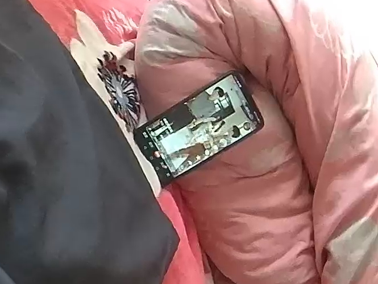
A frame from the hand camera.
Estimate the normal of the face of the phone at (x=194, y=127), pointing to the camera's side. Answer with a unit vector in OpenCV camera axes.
[0.12, 0.13, -0.98]
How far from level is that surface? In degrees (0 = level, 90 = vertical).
76°
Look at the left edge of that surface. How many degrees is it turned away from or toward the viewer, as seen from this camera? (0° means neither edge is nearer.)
toward by 8°
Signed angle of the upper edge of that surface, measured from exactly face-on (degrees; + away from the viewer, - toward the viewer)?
-5
